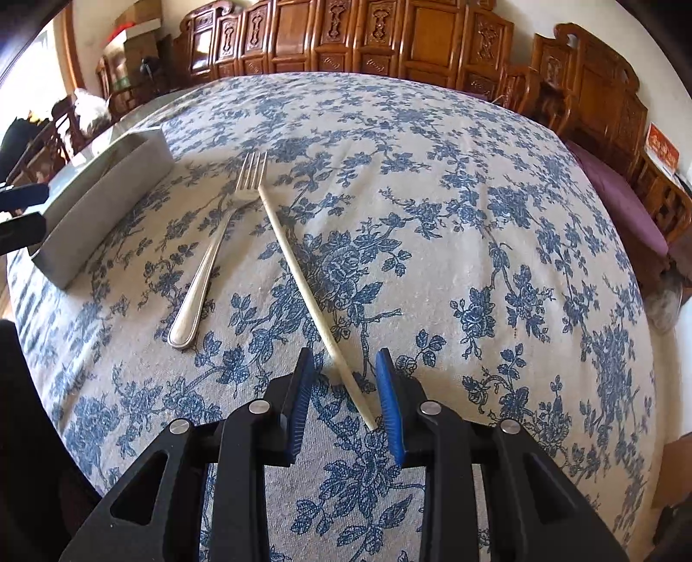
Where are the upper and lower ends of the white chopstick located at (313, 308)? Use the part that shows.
(258, 184) and (374, 429)

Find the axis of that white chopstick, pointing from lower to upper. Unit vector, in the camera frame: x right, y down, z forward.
(-0.43, -0.75, 0.49)

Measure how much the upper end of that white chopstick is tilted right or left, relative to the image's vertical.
25 deg left.

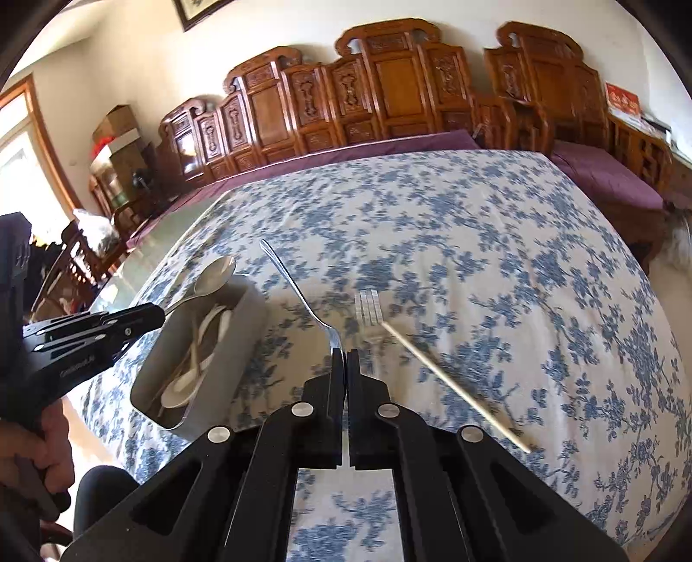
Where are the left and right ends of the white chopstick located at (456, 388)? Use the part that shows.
(381, 321) and (529, 453)

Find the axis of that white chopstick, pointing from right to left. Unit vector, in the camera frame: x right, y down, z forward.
(-0.56, -0.47, 0.68)

